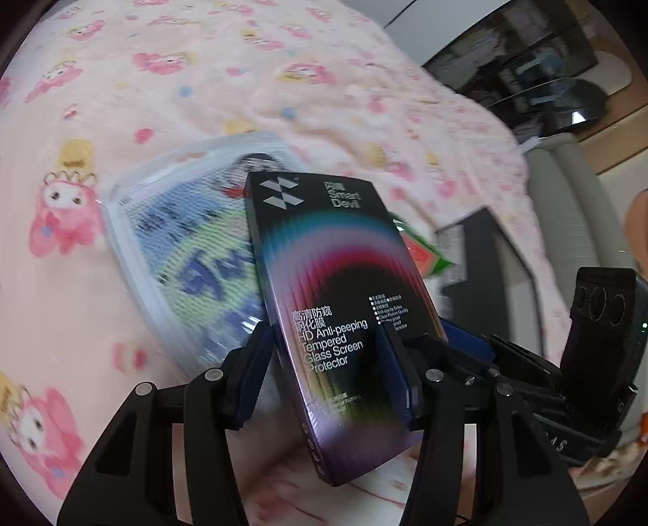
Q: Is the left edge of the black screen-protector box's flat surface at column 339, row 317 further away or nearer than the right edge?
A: nearer
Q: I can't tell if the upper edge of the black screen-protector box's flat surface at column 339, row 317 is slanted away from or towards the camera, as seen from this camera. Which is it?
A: away
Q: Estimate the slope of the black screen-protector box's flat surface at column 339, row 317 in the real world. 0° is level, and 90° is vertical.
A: 16°
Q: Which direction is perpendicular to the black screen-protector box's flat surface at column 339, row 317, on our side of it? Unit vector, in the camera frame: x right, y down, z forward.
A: [0.33, -0.45, -0.83]
